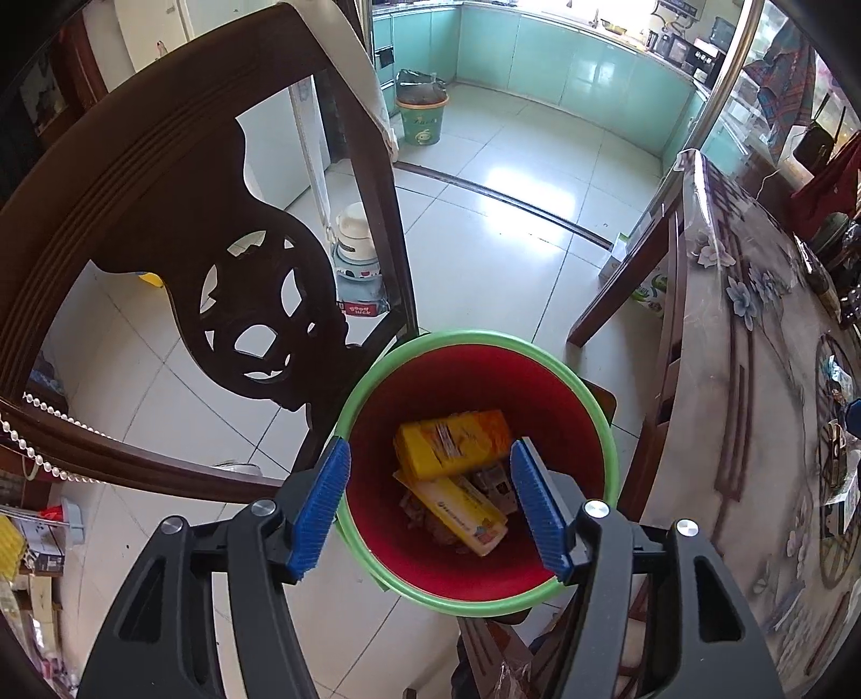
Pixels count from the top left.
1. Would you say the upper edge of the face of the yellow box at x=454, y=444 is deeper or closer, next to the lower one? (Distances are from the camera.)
Deeper
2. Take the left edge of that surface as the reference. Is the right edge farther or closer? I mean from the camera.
Farther
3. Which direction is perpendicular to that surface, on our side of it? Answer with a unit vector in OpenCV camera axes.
(0.24, -0.48, -0.84)
